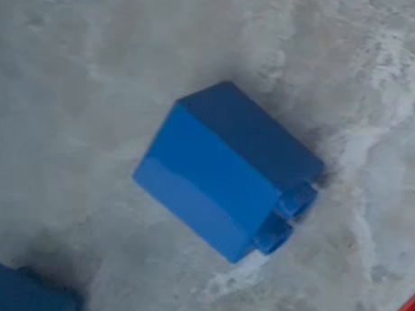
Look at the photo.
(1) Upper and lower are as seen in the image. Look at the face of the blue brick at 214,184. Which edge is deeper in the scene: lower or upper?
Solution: lower
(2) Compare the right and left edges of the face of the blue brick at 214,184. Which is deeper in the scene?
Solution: left
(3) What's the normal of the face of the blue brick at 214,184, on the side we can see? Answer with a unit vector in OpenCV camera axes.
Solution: (-0.70, 0.39, -0.60)
